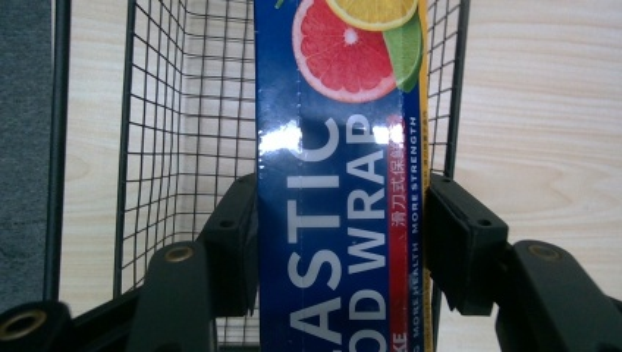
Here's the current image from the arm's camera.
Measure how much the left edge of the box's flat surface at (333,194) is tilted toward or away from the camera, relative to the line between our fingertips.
0 degrees

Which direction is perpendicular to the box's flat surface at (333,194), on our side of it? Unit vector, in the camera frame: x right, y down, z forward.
x=0.00, y=-0.02, z=-1.00

